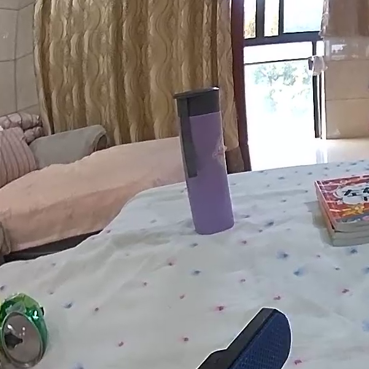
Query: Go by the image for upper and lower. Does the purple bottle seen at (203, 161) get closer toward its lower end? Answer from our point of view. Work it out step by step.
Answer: Ends: lower (217, 232); upper (195, 90)
Axis, upper to lower (right, down, forward): [0.21, 0.94, 0.27]
Result: no
